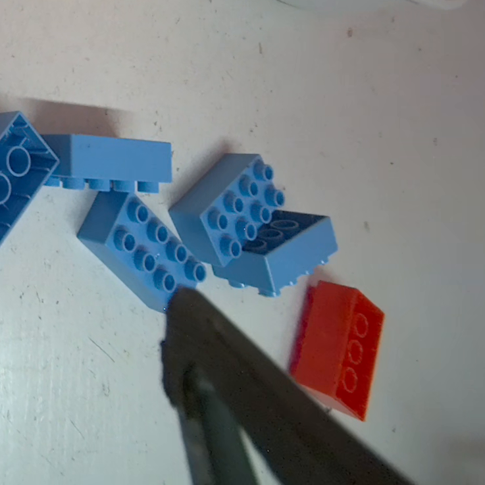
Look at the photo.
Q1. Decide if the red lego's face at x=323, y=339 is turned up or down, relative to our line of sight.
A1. up

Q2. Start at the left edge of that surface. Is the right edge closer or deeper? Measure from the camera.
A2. closer

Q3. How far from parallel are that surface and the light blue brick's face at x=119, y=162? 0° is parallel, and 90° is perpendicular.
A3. 90 degrees

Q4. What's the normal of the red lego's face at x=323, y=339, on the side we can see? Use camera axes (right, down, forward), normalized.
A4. [-0.45, -0.41, -0.79]

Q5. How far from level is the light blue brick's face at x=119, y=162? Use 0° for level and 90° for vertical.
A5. 1 degree

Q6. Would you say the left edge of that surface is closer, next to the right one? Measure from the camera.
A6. yep

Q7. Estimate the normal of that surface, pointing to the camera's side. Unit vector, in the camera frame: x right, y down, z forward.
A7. [0.84, 0.12, -0.53]

